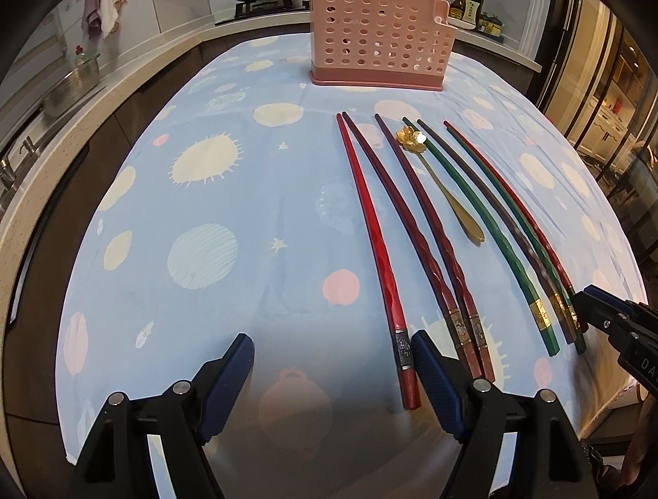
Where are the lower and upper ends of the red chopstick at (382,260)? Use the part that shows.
(412,410) and (338,114)
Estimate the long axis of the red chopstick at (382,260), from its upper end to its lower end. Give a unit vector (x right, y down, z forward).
(0.13, 0.85, -0.52)
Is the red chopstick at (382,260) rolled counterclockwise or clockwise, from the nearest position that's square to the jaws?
Counterclockwise.
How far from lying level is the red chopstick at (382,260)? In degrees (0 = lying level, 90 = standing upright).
0 degrees.
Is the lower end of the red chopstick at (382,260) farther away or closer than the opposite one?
Closer.
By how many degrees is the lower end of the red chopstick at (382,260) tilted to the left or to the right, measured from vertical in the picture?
14 degrees to the right.
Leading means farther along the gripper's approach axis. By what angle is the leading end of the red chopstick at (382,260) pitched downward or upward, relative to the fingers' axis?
47 degrees upward.
